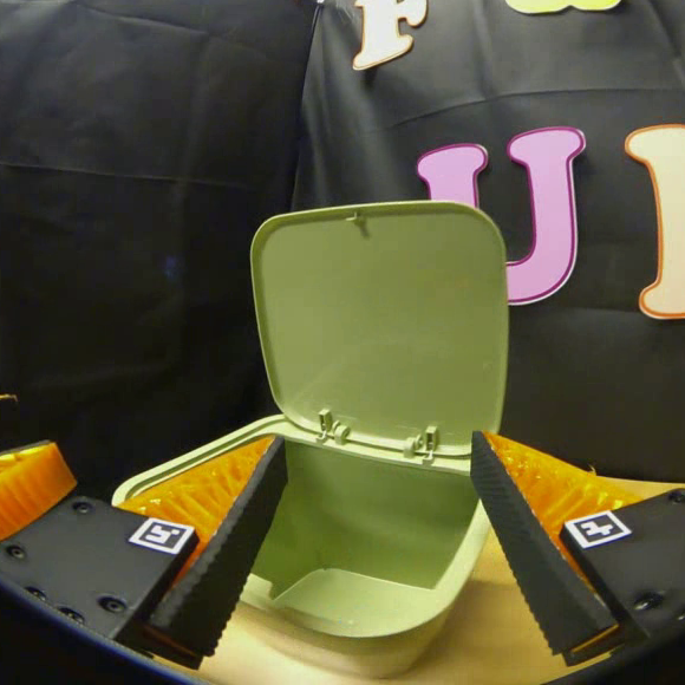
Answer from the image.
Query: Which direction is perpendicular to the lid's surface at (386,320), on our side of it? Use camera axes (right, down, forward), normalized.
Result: (-0.48, 0.34, -0.81)
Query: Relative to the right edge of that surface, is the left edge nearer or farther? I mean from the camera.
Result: Farther.
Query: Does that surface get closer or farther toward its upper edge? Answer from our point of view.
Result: Closer.
